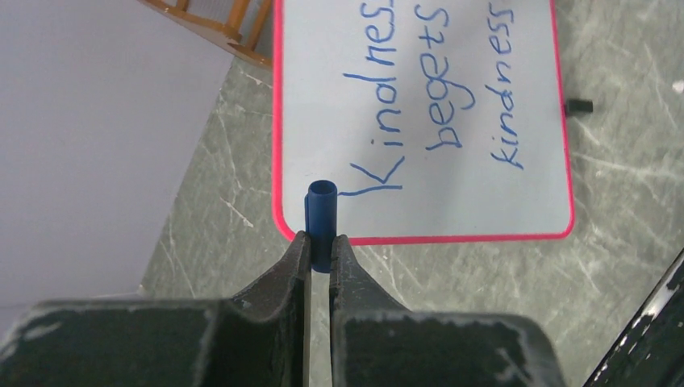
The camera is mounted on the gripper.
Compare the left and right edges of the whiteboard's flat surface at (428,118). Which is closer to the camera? left
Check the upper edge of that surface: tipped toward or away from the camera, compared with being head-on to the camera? away
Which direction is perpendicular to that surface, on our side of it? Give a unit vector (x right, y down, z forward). (0.35, -0.10, -0.93)
